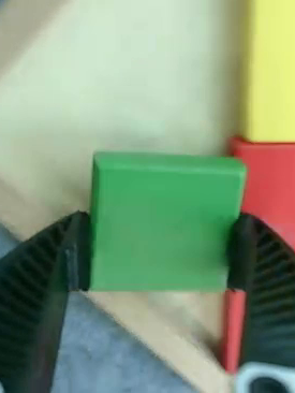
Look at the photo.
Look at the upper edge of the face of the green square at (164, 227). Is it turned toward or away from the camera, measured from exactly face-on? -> Toward the camera.
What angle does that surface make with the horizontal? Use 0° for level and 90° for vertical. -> 7°.
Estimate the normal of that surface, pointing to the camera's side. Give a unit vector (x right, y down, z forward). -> [0.04, 0.49, -0.87]
